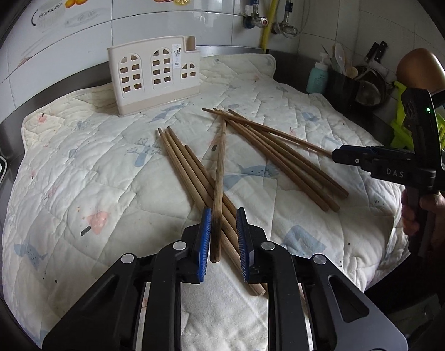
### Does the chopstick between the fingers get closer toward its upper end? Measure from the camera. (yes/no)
no

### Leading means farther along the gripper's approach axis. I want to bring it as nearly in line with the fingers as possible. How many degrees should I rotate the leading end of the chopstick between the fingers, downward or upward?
turn it 27° down

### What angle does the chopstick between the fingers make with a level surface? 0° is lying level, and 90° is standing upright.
2°

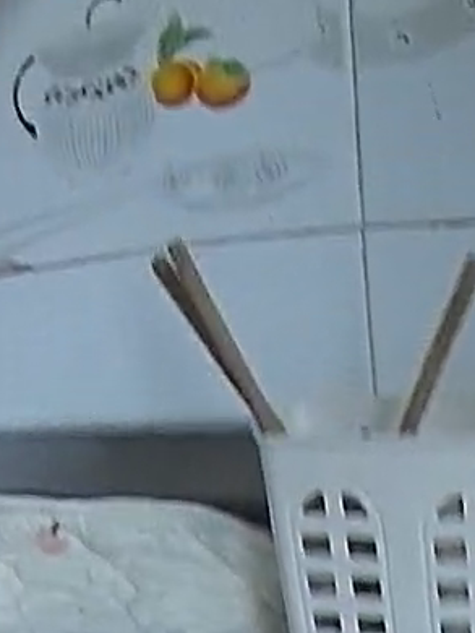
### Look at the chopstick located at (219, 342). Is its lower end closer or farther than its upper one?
farther

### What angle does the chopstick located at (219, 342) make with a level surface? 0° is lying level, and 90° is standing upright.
67°

